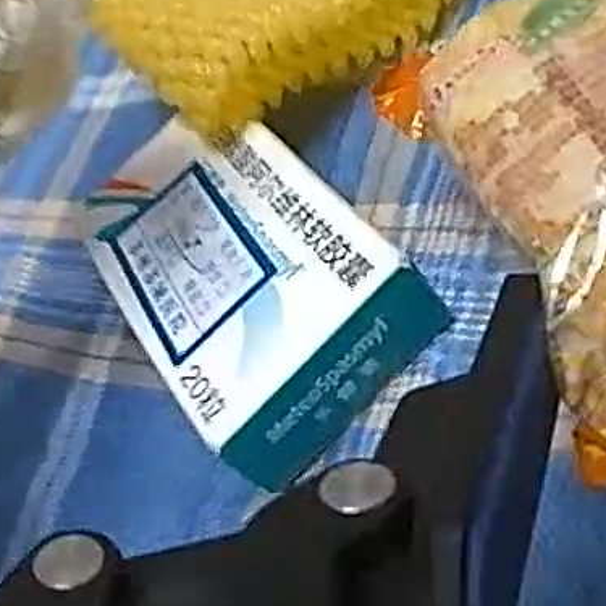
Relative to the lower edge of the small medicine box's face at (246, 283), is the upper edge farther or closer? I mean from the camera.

Farther

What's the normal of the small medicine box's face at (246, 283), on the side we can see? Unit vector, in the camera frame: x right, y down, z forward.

x=-0.53, y=-0.51, z=-0.67

